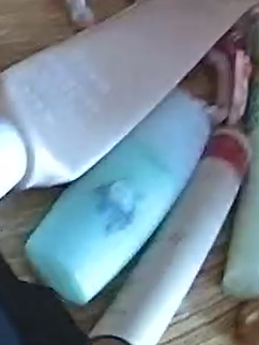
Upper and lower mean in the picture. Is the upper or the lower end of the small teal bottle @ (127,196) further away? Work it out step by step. Ends: lower (44,283); upper (202,104)
Axis, upper to lower (right, down, forward): (-0.51, 0.53, -0.68)
Result: The upper end.
